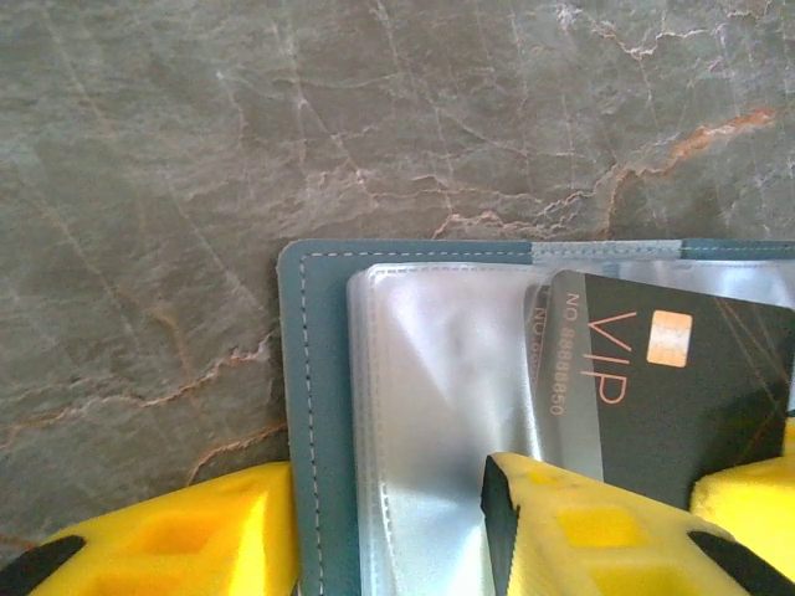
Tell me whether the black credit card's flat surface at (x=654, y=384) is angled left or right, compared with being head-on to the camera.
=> Right.
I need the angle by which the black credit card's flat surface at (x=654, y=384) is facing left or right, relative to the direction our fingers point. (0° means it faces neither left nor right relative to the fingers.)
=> Right by 7 degrees.
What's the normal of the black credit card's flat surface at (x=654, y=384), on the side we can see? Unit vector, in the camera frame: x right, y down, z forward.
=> (0.11, 0.02, -0.99)
